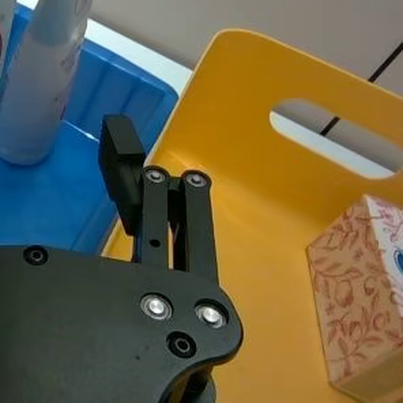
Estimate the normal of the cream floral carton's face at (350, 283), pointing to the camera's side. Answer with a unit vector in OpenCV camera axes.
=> [-0.86, -0.36, -0.36]
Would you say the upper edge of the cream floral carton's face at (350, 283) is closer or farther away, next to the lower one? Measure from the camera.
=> farther away
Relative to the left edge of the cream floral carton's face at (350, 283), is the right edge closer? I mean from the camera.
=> yes
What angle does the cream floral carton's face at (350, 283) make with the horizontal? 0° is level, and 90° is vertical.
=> 88°
